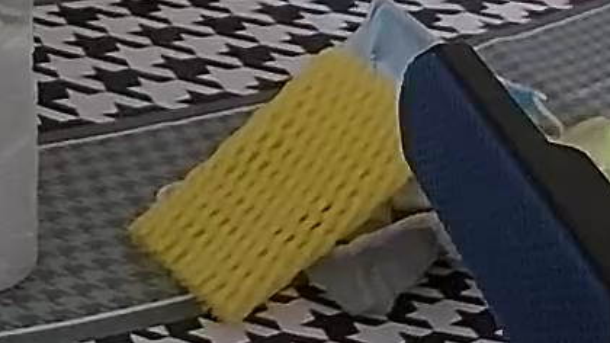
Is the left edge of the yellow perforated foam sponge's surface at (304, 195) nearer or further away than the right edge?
further away
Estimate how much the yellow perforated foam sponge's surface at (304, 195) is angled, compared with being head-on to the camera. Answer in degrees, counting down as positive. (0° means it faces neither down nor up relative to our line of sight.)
-37
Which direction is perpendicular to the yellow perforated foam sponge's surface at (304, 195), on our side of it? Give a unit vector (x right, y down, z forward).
(-0.18, -0.62, -0.77)
